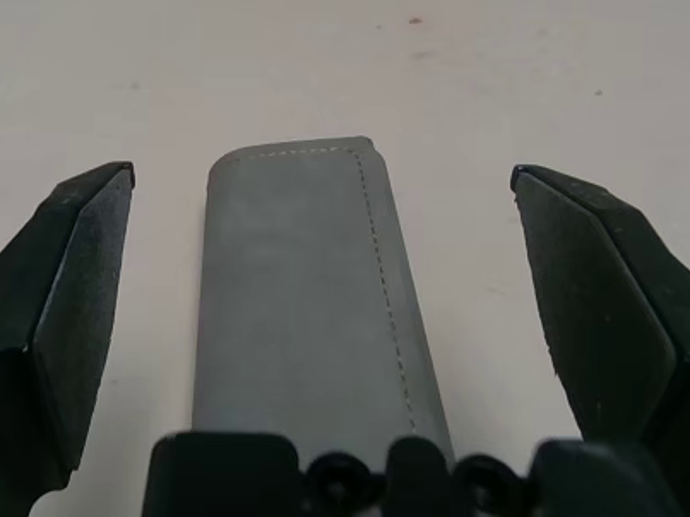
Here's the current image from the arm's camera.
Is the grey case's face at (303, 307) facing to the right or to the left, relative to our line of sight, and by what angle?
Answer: left by 5 degrees
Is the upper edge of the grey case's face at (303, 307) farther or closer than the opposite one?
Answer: farther
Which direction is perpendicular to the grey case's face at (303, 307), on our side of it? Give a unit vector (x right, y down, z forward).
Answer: [-0.03, -0.63, -0.78]
